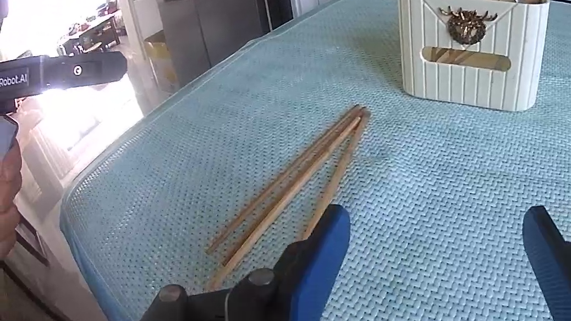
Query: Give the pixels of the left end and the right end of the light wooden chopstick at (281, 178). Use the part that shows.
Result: (206, 252) and (360, 106)
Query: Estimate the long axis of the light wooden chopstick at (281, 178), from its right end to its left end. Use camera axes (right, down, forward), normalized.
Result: (-0.68, 0.59, -0.44)
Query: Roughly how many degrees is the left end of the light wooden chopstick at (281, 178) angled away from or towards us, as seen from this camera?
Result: Towards by 26°
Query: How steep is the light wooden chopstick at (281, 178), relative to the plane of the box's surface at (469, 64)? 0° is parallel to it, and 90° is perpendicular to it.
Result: 82°
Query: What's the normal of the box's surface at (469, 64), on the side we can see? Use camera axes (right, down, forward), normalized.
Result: (-0.58, 0.64, -0.51)
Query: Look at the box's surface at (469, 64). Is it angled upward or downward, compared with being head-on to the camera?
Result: Down
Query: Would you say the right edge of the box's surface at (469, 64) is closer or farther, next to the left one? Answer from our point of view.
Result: Closer
